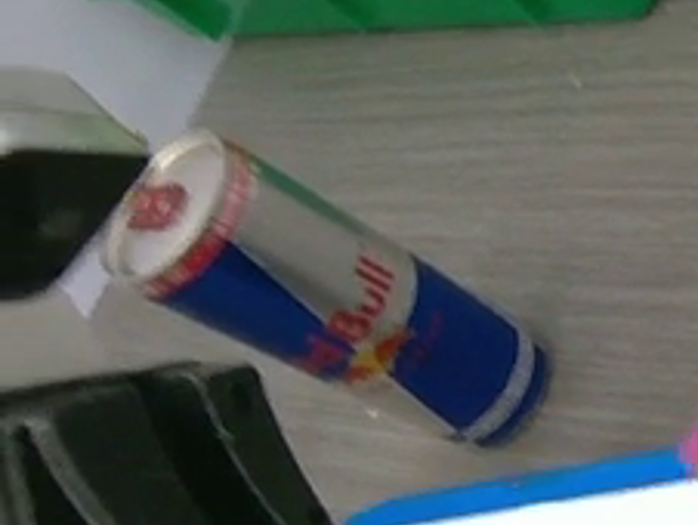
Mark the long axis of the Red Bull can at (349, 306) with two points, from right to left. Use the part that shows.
(533, 409) and (134, 187)
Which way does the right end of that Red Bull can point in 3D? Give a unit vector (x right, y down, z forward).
[0.75, 0.48, 0.45]
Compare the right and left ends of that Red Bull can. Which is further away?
right
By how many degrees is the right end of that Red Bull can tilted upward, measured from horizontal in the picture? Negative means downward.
-29
